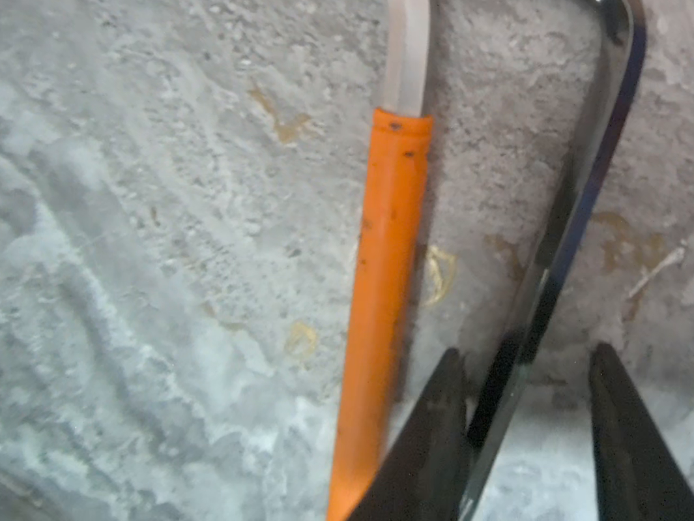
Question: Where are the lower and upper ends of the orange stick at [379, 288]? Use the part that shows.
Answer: [351, 519] and [400, 111]

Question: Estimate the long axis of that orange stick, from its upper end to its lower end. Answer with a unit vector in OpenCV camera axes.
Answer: (-0.05, 0.88, 0.48)

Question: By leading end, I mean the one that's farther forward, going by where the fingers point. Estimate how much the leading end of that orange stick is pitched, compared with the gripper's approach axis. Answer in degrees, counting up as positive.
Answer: 74

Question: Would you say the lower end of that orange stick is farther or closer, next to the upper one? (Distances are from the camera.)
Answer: farther

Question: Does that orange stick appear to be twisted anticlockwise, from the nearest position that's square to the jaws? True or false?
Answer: false

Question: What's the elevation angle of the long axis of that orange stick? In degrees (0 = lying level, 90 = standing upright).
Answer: 1 deg

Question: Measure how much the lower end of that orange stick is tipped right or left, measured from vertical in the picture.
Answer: left by 7 deg

